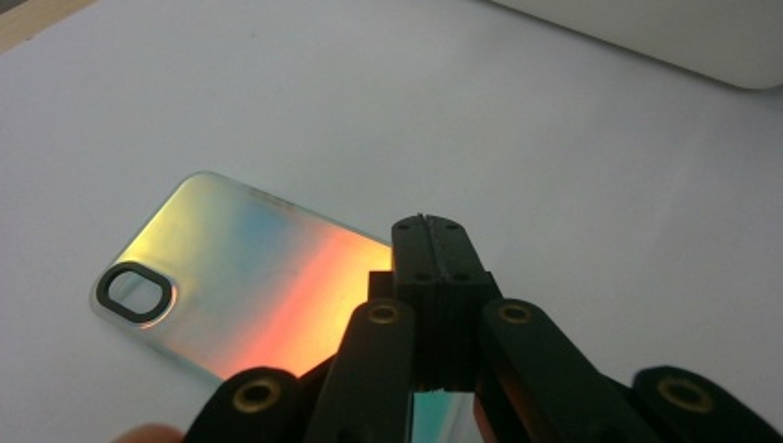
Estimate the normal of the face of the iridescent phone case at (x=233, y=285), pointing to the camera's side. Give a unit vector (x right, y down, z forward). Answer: (-0.03, -0.52, -0.85)
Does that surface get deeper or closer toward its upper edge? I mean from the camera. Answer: deeper
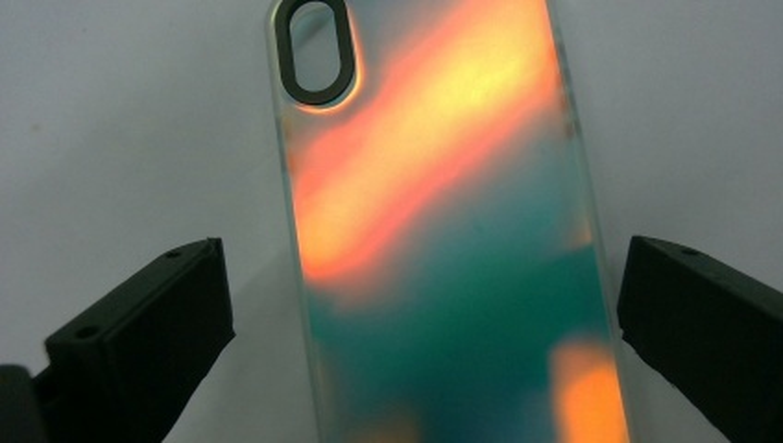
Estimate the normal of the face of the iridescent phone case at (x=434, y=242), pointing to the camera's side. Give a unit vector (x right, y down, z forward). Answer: (-0.12, -0.07, -0.99)
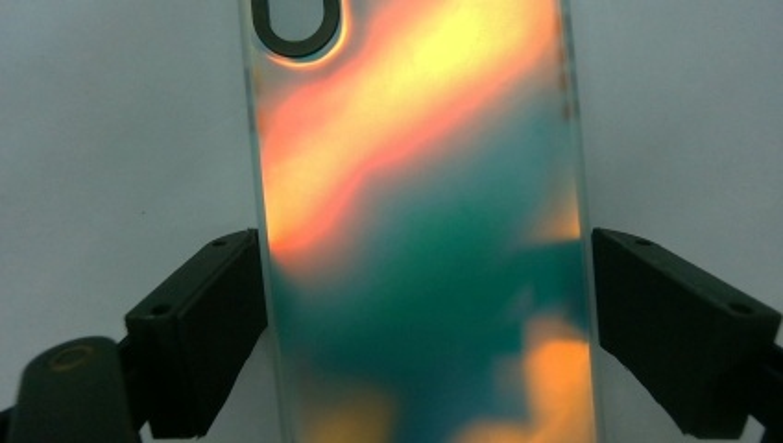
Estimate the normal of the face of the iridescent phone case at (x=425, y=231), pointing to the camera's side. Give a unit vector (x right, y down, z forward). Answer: (-0.03, 0.01, -1.00)
